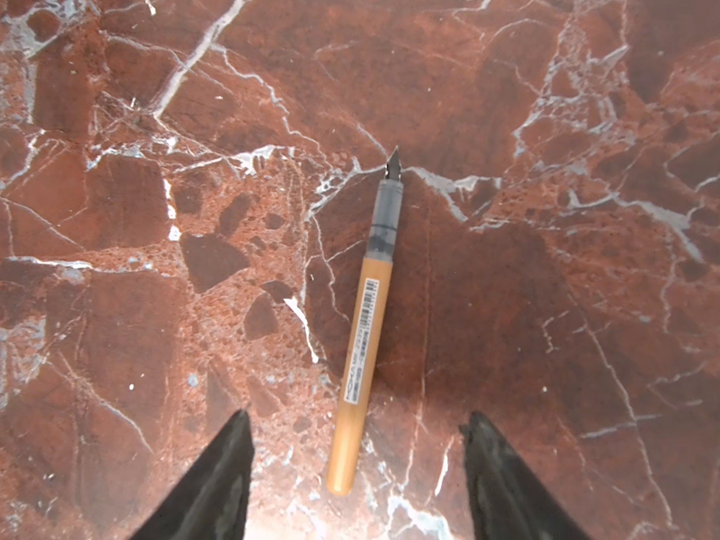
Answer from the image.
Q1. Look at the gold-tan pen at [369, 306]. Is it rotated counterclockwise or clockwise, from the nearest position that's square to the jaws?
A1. clockwise

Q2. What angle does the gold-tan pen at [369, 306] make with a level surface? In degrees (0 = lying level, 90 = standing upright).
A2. 1 deg

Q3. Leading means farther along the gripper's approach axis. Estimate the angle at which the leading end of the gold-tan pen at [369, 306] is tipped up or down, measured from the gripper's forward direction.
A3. 53 deg up

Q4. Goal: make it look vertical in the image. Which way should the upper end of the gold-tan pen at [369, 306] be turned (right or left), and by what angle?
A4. turn it 10 deg left

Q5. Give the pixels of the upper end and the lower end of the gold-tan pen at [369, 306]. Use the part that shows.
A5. [397, 148] and [336, 494]

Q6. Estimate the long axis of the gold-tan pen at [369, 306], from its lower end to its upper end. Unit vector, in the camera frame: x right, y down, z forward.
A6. [0.19, -0.98, 0.06]

